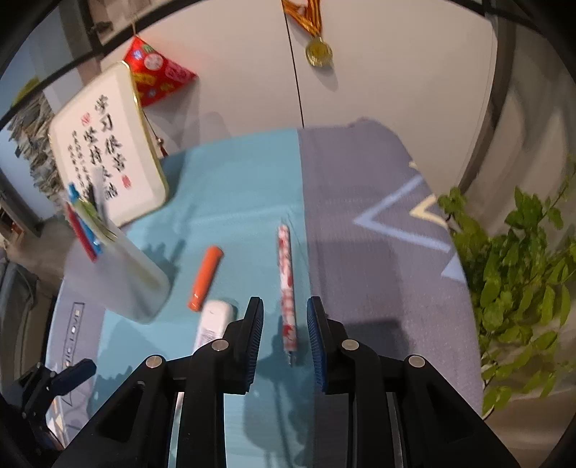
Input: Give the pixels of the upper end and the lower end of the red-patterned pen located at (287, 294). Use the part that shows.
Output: (283, 224) and (291, 363)
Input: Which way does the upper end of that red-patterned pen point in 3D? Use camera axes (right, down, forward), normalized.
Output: x=-0.06, y=-0.81, z=0.59
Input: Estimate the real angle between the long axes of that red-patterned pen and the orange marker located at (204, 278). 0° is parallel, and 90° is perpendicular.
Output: 15 degrees
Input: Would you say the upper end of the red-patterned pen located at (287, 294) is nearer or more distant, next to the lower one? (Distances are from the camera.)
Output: more distant
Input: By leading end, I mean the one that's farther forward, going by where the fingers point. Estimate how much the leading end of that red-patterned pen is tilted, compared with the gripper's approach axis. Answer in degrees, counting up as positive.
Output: 42
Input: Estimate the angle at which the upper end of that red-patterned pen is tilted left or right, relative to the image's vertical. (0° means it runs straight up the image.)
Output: 3 degrees left
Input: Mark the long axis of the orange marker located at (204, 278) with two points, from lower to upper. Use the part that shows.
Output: (193, 311) and (217, 246)
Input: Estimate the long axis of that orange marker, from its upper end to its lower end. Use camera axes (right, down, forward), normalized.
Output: x=-0.20, y=0.82, z=-0.54
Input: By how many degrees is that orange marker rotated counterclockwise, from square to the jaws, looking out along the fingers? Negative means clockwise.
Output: -17
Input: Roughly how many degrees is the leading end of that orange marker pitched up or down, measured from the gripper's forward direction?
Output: 45 degrees up
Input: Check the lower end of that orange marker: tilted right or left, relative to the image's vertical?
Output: left
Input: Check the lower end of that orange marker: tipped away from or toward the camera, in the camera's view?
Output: toward the camera
